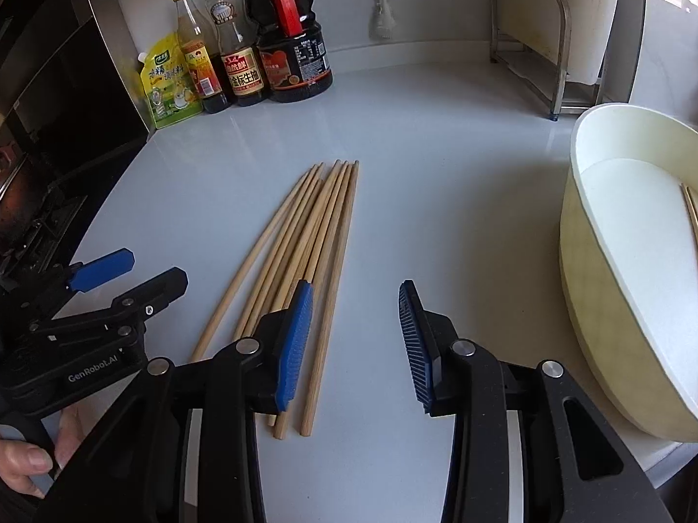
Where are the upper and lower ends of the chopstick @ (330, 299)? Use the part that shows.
(357, 160) and (306, 436)
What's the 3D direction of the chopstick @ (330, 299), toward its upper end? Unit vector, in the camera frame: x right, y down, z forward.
(0.14, -0.84, 0.53)
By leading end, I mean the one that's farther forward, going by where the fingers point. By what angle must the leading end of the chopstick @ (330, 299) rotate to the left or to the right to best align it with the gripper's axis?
Turn it 9° to the left.
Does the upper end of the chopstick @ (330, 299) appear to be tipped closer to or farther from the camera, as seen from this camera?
Farther from the camera.
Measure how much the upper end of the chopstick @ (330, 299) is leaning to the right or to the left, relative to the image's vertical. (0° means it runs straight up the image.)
11° to the right.
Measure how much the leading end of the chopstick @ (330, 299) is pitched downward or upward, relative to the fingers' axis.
35° upward.
